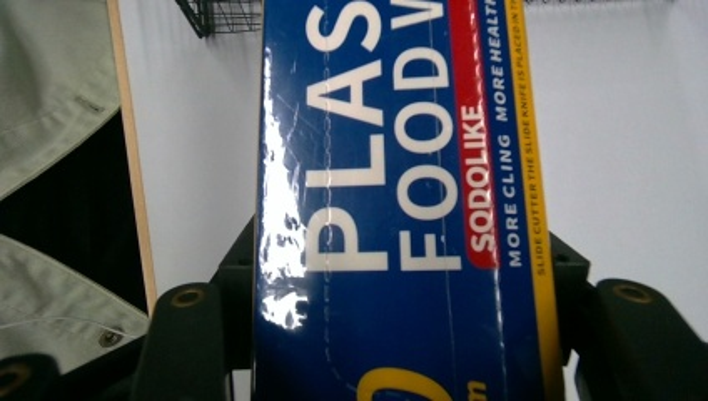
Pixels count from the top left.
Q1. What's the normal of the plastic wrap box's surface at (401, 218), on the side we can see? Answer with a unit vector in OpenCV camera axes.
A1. (-0.10, -0.17, -0.98)

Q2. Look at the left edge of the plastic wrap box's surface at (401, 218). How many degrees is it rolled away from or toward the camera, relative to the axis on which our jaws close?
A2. Away from the camera by 6 deg.

